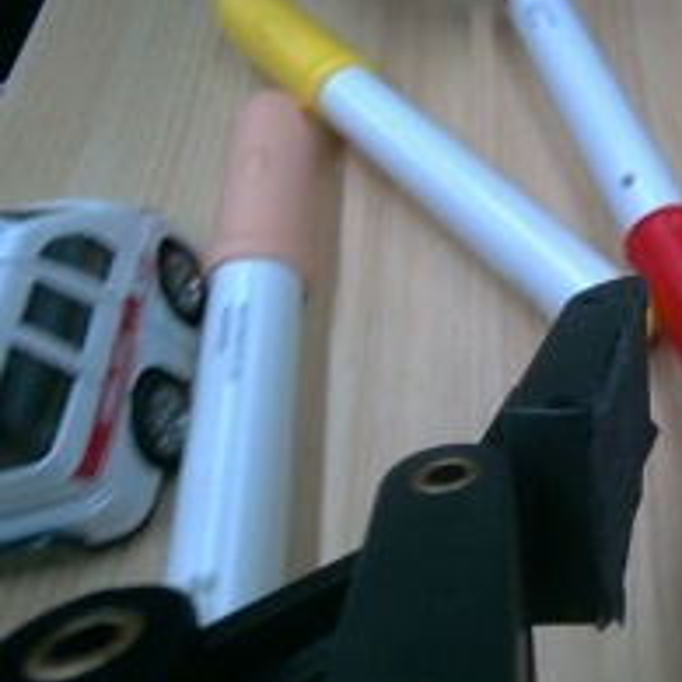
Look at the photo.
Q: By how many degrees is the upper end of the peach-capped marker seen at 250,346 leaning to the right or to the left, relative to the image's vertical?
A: 6 degrees to the right
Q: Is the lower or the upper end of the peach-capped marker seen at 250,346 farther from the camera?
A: The upper end
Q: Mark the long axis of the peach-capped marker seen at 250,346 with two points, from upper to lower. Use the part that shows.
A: 279,92 and 220,619
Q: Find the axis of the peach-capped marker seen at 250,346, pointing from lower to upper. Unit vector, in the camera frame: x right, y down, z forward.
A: [0.02, -0.87, 0.50]
